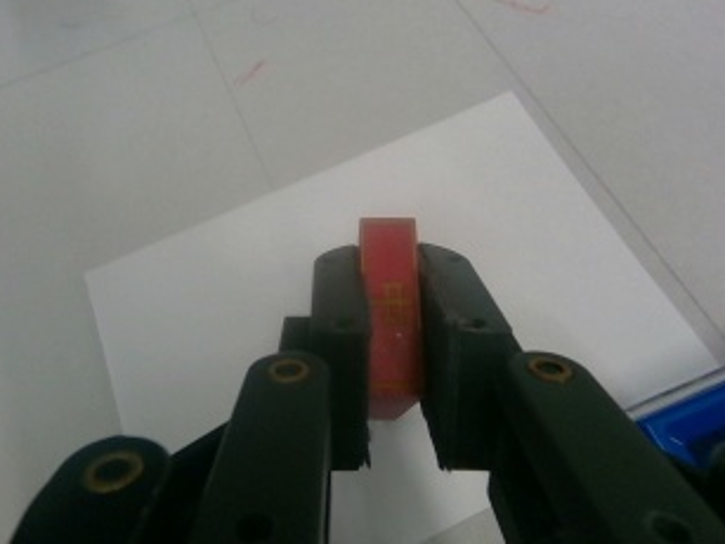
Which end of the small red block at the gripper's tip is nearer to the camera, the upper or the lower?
the lower end

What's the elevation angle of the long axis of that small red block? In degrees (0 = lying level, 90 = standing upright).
2°

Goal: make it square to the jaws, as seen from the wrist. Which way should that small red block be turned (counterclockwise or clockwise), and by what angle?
turn it clockwise by 4°

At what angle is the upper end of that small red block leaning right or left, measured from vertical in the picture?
left by 6°

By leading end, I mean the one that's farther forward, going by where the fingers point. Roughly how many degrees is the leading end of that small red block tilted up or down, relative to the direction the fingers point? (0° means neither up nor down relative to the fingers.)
up by 46°

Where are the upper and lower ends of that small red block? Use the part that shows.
(382, 217) and (402, 419)

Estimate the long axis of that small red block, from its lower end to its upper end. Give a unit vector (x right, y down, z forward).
(-0.07, -0.91, 0.42)

